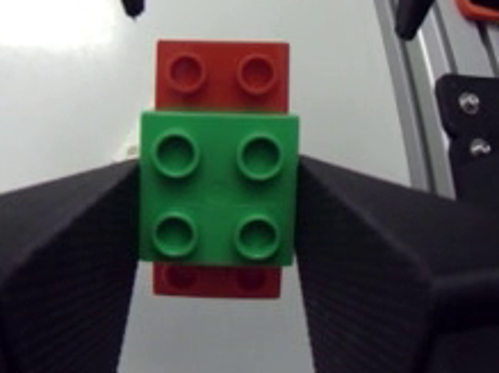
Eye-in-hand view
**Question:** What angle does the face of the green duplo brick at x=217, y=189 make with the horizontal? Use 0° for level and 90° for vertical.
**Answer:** 26°

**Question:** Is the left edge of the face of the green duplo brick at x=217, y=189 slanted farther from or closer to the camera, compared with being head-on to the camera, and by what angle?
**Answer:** 0°

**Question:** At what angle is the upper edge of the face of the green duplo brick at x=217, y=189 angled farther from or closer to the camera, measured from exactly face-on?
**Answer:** Closer by 7°

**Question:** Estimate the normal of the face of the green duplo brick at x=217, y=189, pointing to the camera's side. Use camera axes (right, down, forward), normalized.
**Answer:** [0.05, 0.11, -0.99]

